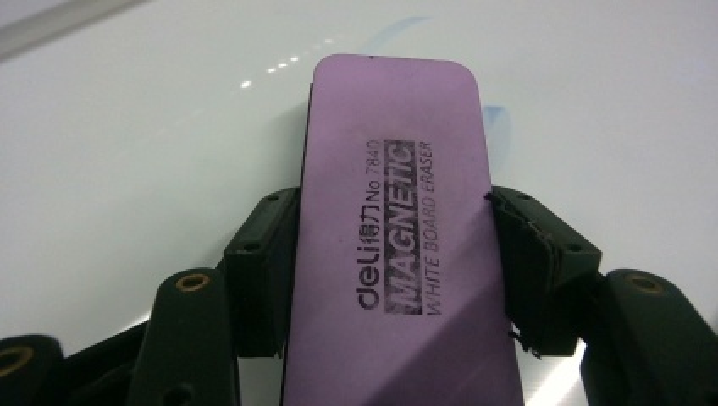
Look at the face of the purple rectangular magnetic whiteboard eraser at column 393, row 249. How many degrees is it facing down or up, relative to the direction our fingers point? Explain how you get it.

Normal (right, down, forward): [0.07, -0.39, -0.92]
Fingers: [0.00, -0.30, 0.95]
Result: 40 degrees up

